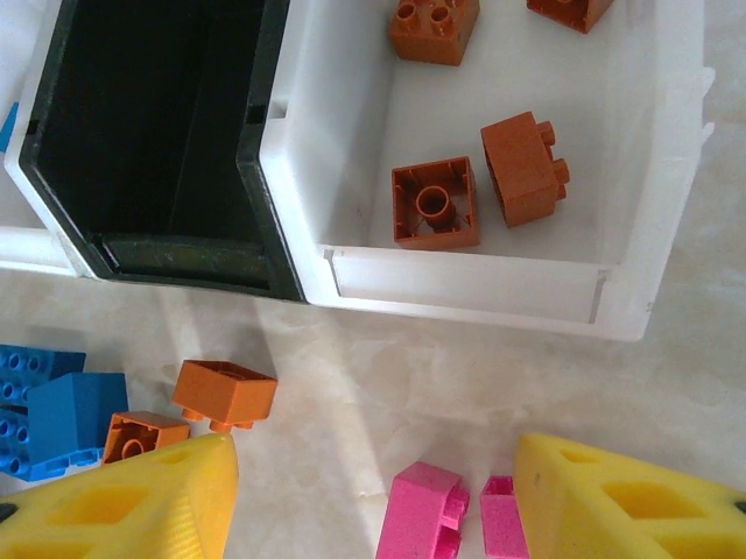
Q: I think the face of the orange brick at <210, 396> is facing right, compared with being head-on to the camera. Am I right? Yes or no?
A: No.
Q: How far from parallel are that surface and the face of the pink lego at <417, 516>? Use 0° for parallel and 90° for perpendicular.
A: 1 degree.
